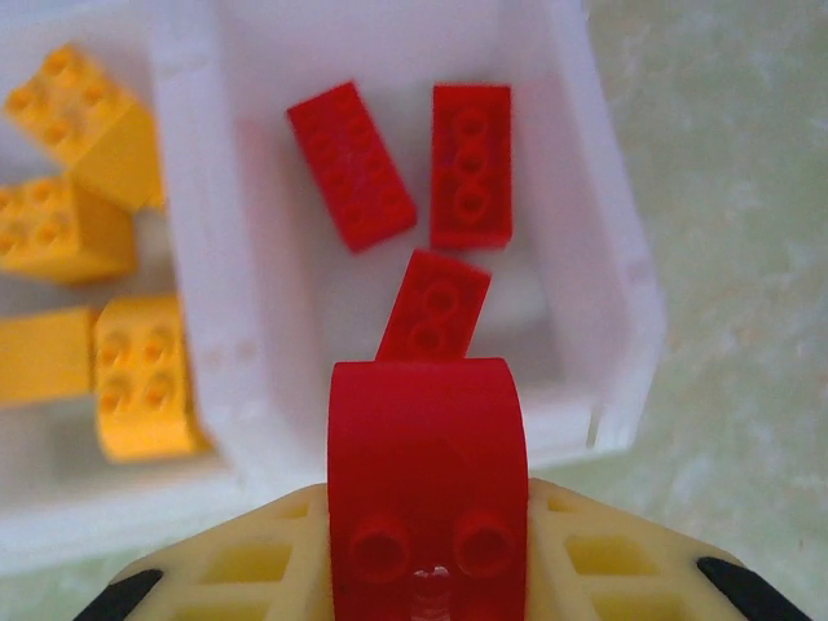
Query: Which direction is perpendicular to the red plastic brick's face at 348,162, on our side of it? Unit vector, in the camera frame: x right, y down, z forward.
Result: (-0.08, -0.11, -0.99)
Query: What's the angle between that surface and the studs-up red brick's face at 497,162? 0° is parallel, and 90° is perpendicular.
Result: 5°
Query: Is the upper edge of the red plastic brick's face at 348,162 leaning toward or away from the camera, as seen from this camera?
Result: Away
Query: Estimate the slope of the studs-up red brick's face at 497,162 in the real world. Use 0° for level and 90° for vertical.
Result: 8°
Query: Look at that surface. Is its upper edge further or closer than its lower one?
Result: Further
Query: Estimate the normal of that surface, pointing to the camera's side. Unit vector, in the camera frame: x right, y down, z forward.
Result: (-0.16, -0.09, -0.98)
